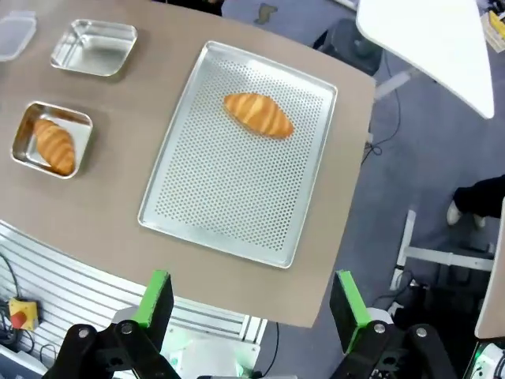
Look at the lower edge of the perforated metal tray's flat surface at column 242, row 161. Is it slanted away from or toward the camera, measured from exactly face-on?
Toward
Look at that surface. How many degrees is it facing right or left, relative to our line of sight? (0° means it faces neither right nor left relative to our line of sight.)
7 deg right
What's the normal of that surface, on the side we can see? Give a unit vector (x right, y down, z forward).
[0.16, -0.09, -0.98]
